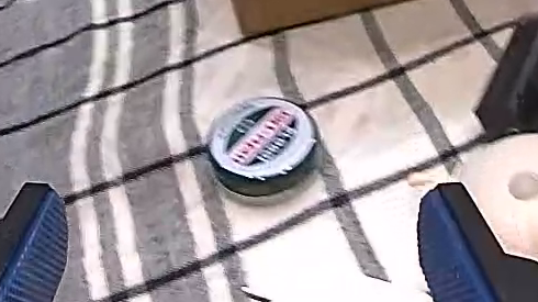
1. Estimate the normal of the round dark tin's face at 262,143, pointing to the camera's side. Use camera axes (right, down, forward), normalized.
(-0.12, -0.62, -0.78)
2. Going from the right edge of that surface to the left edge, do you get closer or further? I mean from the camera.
further
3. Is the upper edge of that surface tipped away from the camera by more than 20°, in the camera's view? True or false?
true
